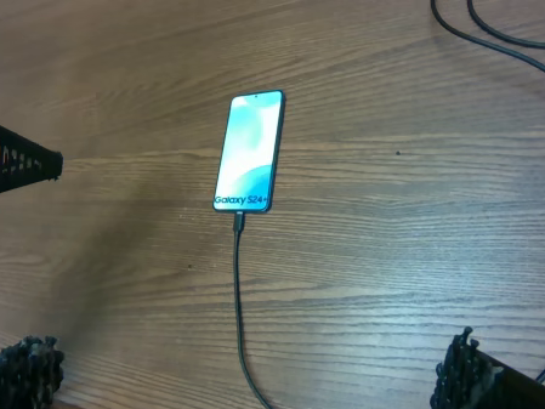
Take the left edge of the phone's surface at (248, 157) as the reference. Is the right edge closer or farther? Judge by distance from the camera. closer
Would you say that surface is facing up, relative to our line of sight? yes
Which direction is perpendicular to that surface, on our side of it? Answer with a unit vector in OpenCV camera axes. [-0.40, -0.31, -0.86]
